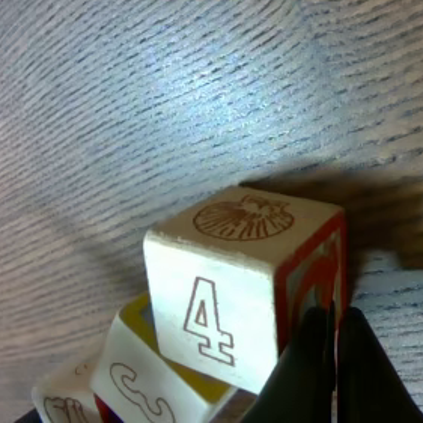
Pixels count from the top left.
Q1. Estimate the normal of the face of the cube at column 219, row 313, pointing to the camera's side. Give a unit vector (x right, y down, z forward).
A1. (-0.61, 0.36, -0.71)

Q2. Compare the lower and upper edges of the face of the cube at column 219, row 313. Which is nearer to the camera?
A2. upper

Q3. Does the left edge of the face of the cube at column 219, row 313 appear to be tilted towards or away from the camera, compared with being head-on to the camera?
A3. away

